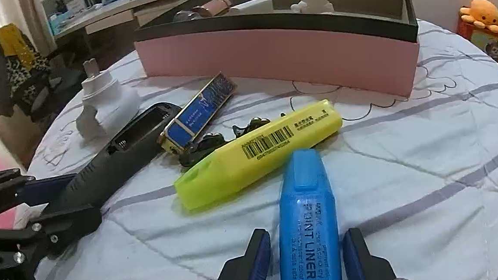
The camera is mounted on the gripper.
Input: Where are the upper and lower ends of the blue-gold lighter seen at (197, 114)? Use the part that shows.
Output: (229, 78) and (167, 151)
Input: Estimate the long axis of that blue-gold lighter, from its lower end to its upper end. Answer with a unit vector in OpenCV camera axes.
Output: [0.39, -0.65, 0.65]
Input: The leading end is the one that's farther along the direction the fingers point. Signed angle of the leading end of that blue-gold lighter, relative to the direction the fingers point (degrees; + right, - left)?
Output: 18
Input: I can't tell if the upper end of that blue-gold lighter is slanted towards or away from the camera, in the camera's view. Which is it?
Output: Away
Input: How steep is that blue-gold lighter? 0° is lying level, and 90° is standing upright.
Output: 1°
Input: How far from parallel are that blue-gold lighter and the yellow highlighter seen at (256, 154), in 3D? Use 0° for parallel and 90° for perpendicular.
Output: 39°
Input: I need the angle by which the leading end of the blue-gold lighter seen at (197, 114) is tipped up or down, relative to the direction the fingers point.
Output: Up by 34°
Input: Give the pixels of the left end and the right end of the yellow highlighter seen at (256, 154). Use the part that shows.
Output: (179, 205) and (335, 106)
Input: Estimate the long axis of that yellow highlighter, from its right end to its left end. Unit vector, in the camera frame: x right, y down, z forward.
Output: [-0.84, 0.51, -0.17]
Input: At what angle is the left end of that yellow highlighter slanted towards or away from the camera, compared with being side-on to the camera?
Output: Towards by 10°
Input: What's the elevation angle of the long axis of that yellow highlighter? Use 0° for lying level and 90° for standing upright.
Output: 6°
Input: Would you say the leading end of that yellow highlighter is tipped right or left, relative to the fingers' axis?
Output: Right
